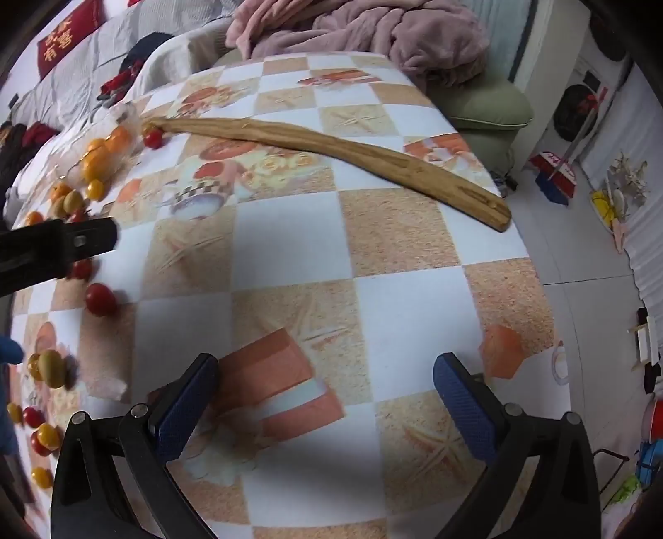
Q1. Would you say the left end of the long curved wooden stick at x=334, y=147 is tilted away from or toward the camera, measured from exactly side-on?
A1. Away.

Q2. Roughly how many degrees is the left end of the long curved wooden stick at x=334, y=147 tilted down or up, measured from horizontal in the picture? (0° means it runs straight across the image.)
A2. 15 degrees up.

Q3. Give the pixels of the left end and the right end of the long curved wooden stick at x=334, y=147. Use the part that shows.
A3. x=145, y=125 and x=511, y=219

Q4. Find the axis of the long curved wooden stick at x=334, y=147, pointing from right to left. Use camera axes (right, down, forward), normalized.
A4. x=-0.90, y=-0.39, z=0.20

